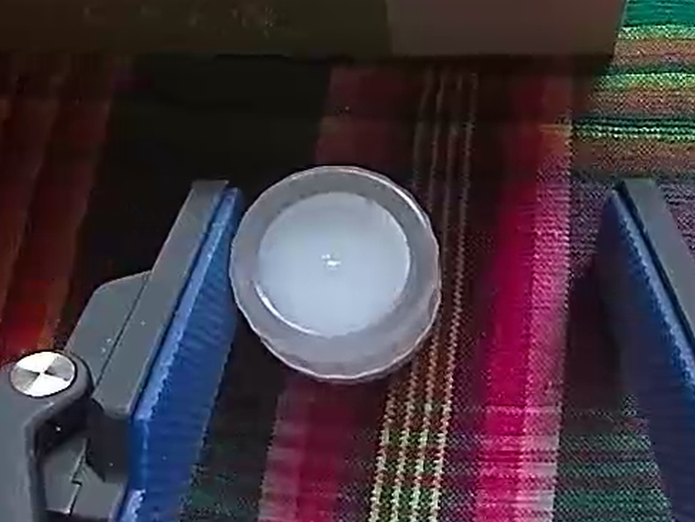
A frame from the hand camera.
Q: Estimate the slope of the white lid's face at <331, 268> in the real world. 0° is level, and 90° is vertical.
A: 4°
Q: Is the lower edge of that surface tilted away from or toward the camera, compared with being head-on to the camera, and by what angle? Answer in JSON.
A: {"direction": "toward", "degrees": 15}
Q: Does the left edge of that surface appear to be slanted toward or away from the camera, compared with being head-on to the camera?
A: away
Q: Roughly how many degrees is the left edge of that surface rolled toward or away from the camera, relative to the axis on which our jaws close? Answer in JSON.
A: {"direction": "away", "degrees": 3}
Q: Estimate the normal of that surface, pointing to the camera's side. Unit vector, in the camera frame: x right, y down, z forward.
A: x=-0.12, y=-0.27, z=-0.96
